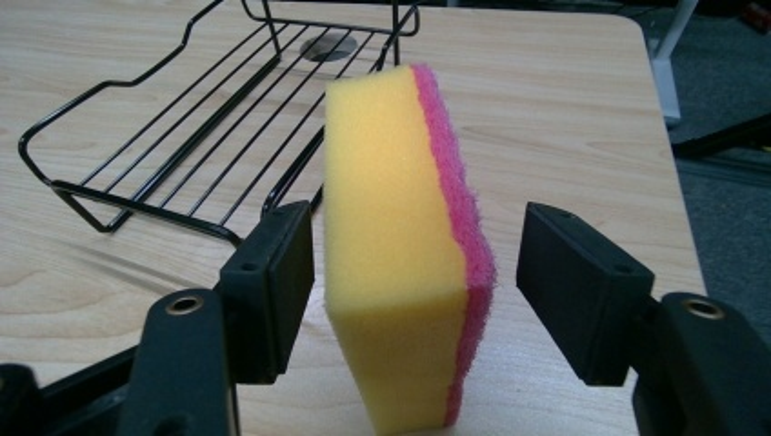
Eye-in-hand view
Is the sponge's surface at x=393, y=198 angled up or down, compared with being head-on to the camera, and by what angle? up by 40°
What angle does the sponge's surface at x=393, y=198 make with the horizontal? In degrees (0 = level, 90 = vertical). 5°
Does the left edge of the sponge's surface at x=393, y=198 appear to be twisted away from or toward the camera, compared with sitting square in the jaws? away from the camera
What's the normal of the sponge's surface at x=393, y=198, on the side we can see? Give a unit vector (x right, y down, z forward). (-0.17, -0.60, -0.78)
